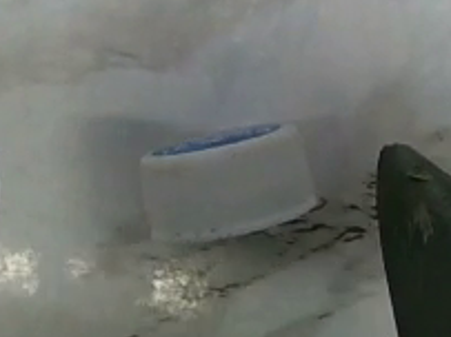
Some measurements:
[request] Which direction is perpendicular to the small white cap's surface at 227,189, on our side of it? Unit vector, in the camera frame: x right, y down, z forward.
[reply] x=-0.10, y=0.18, z=-0.98
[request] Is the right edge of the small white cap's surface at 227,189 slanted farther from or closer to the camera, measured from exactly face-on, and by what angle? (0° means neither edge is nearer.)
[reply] 6° closer to the camera
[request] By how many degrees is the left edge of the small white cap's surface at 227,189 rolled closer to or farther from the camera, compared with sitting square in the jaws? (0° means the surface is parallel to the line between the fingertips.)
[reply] 6° farther from the camera
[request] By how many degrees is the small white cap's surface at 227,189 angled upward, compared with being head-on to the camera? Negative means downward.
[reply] -12
